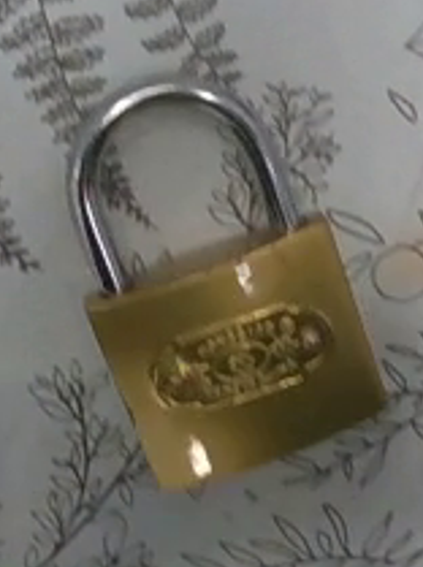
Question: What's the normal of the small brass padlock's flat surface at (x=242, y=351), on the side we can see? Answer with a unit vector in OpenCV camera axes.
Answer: x=0.02, y=0.27, z=-0.96

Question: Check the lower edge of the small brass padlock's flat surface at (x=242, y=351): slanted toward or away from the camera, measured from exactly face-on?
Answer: Away from the camera.

